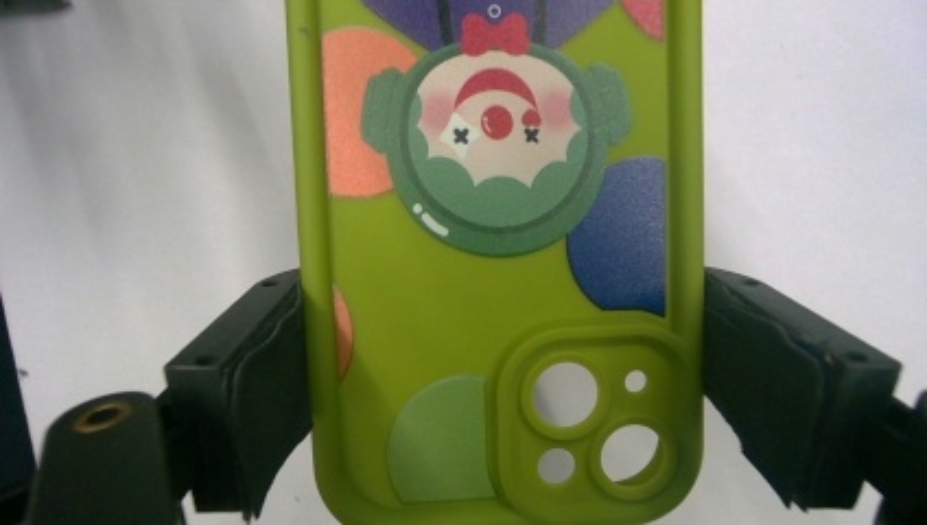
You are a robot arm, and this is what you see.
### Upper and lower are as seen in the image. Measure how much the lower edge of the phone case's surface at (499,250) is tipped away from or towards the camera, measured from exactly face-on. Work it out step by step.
Normal (right, down, forward): [0.04, 0.10, -0.99]
Result: 4 degrees away from the camera

